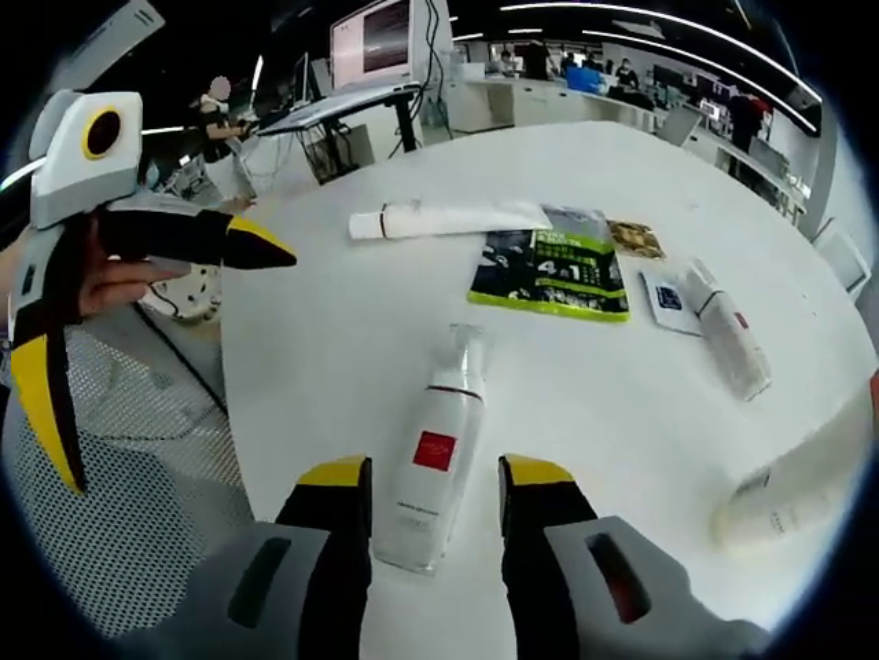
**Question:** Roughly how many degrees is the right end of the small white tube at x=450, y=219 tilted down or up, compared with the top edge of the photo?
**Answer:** up by 3 degrees

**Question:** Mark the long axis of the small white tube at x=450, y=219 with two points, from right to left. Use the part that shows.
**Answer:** x=551, y=218 and x=349, y=229

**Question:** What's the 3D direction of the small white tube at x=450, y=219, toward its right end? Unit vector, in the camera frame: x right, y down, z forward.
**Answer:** x=1.00, y=-0.07, z=-0.01

